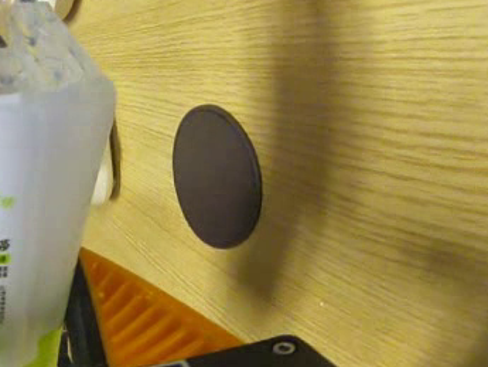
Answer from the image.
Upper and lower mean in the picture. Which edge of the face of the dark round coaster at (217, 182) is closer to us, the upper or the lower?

The upper edge

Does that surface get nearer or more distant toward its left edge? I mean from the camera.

More distant

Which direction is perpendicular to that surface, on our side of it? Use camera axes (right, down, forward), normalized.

(-0.77, 0.17, -0.61)

